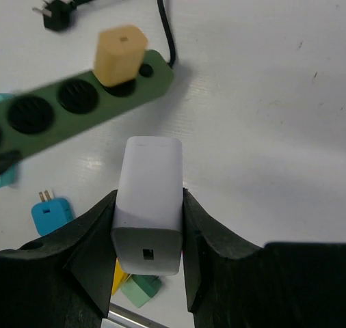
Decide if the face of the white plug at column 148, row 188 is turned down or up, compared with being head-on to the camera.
up
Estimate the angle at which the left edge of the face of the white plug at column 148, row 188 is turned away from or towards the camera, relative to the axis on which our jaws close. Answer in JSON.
{"direction": "none", "degrees": 0}
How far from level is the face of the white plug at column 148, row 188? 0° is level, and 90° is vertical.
53°
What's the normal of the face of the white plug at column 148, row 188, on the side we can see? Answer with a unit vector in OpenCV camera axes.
(0.03, -0.64, -0.76)
